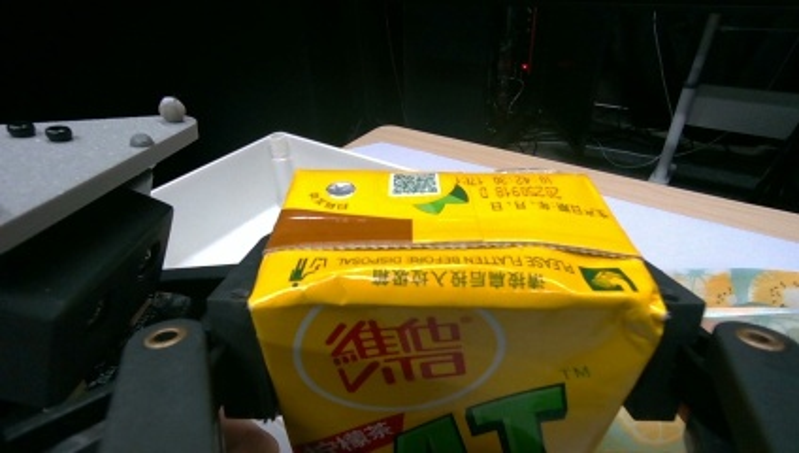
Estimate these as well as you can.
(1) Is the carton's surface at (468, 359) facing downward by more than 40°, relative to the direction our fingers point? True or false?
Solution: False
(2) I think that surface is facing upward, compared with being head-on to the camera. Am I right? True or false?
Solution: False
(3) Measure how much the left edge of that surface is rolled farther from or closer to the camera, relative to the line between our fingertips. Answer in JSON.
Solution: {"direction": "none", "degrees": 0}
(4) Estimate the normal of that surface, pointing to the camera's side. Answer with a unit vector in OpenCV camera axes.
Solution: (0.00, 0.56, -0.83)
